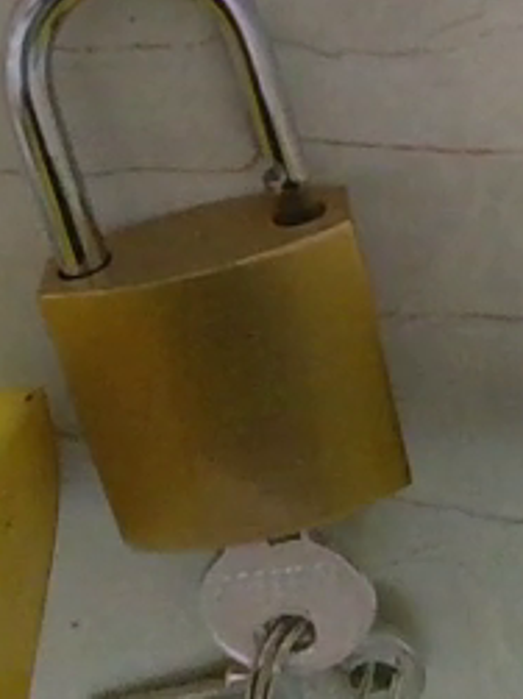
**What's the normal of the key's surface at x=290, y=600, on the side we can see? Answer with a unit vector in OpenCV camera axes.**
[0.01, 0.57, -0.82]

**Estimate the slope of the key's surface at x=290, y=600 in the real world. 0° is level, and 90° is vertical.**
3°

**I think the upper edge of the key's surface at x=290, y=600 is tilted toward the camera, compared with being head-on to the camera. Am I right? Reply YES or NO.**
YES

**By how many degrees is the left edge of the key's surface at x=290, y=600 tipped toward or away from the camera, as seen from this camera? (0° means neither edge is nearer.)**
toward by 2°

